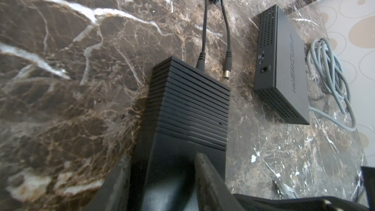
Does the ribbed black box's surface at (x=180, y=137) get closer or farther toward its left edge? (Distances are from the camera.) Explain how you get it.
Normal (right, down, forward): x=0.61, y=-0.08, z=-0.79
Result: closer
